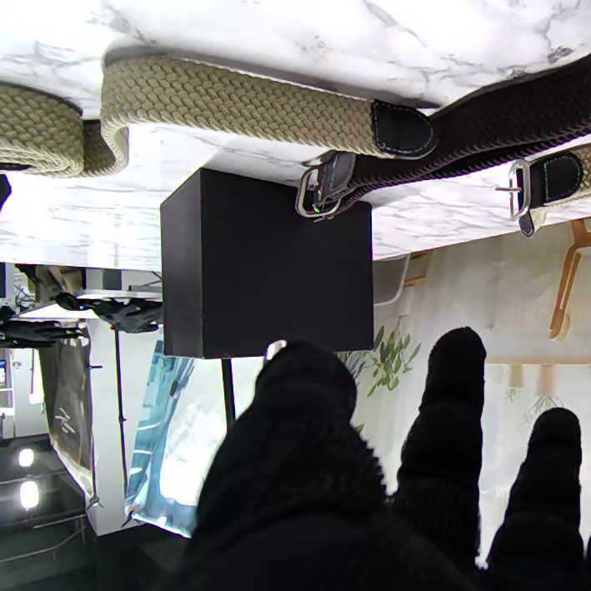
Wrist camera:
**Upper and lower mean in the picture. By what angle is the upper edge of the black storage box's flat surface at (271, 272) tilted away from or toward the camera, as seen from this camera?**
4° away

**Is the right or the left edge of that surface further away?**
Right

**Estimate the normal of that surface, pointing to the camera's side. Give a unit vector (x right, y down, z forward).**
(0.39, -0.03, -0.92)

